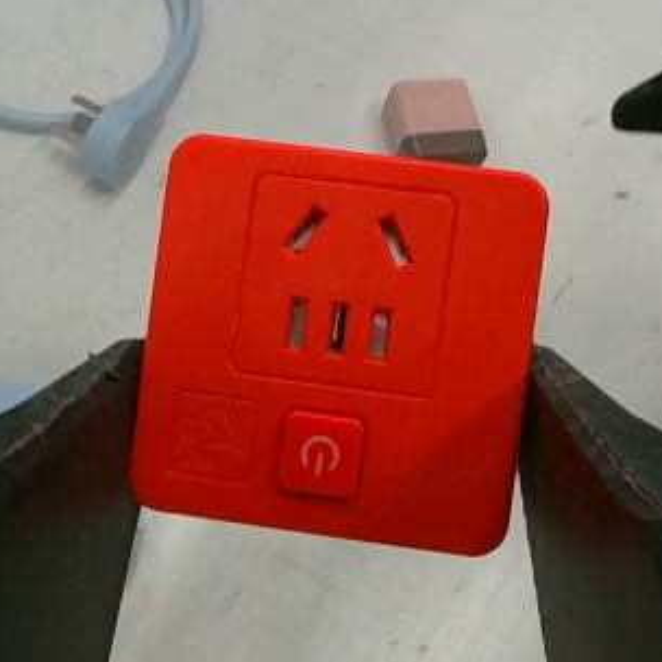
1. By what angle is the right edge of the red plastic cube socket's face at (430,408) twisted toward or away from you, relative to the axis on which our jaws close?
1° toward me.
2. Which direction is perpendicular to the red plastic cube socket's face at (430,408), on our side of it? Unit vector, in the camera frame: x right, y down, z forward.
[-0.07, 0.02, -1.00]
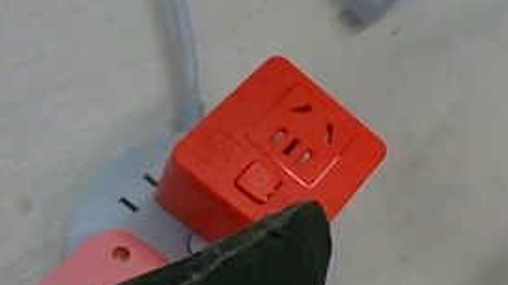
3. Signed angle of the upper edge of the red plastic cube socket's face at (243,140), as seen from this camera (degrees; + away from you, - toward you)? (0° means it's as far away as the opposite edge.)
19
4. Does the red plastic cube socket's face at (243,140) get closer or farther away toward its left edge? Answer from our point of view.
Closer.
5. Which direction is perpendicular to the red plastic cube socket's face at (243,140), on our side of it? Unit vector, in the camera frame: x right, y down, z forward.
[0.19, -0.31, -0.93]
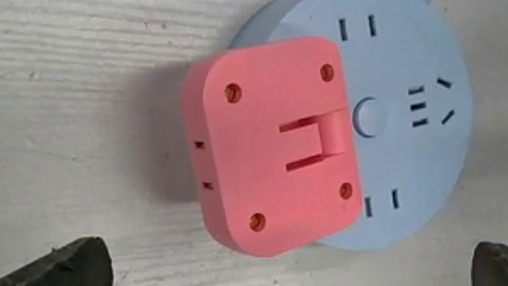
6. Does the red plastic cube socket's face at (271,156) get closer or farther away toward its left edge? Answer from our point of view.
Closer.
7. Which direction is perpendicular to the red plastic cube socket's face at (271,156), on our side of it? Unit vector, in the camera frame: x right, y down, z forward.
[0.52, 0.02, -0.86]
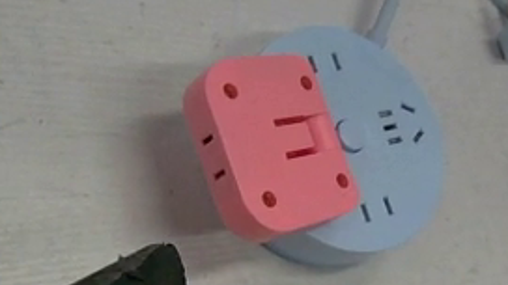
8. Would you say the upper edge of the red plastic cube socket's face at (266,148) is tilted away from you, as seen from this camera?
Yep.
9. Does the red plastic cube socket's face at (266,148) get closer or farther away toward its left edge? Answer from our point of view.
Closer.
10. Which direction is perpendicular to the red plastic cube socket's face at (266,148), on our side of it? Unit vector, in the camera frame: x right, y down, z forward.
[0.54, -0.35, -0.76]
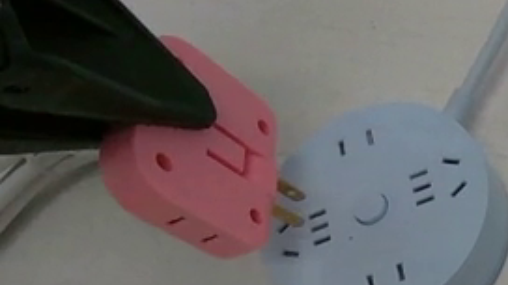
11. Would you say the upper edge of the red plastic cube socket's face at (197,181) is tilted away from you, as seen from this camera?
Yep.
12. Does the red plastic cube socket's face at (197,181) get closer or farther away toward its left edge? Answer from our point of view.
Closer.
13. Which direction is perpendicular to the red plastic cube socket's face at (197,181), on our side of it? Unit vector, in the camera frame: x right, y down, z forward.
[0.70, -0.36, -0.62]
